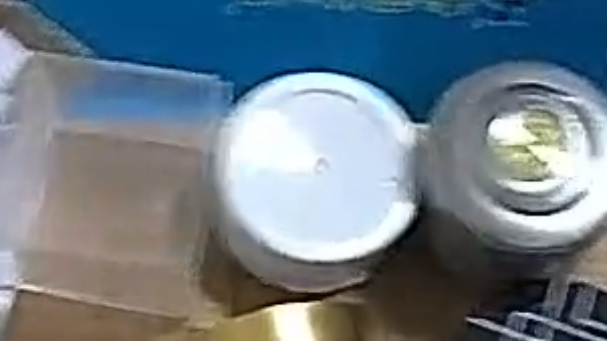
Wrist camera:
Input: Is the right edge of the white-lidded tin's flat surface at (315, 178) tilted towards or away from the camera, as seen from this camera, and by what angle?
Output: away from the camera by 7 deg
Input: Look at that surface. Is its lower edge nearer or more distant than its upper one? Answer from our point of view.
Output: nearer
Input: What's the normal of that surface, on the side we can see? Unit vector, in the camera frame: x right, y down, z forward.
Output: x=0.11, y=-0.32, z=-0.94
